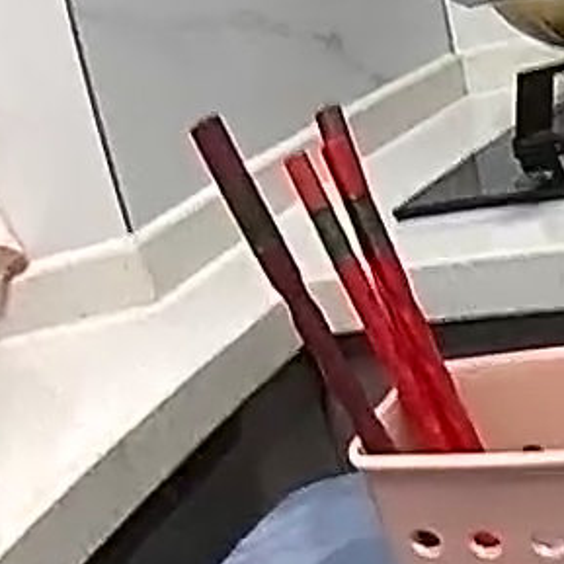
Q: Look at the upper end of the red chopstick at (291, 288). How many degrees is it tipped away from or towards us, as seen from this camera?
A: towards by 8 degrees
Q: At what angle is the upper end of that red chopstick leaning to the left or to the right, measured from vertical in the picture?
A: left by 29 degrees
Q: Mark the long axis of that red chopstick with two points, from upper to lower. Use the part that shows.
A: (201, 119) and (385, 456)
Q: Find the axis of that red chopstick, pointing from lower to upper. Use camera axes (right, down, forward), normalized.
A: [-0.50, -0.86, -0.12]
